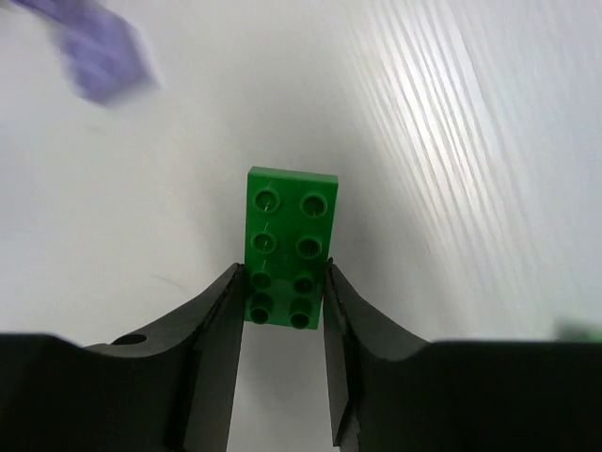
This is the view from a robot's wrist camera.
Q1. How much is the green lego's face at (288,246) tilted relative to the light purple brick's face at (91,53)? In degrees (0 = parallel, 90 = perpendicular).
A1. 10 degrees

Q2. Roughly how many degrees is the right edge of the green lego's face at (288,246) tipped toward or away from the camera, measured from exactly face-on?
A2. Toward the camera by 5 degrees

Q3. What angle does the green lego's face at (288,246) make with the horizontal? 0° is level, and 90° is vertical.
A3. 12 degrees

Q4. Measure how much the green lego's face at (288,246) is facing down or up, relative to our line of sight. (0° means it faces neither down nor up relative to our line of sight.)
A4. Down by 23 degrees

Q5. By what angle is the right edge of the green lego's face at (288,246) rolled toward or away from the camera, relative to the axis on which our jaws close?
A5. Toward the camera by 2 degrees

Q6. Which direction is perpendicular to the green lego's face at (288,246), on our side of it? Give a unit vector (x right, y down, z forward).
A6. (-0.05, 0.33, -0.94)

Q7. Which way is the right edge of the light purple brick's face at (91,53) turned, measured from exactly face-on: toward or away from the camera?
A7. Toward the camera

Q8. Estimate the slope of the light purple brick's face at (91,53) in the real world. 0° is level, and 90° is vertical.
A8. 3 degrees

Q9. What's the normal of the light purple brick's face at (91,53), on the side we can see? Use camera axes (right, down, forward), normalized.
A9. (-0.16, 0.20, -0.97)

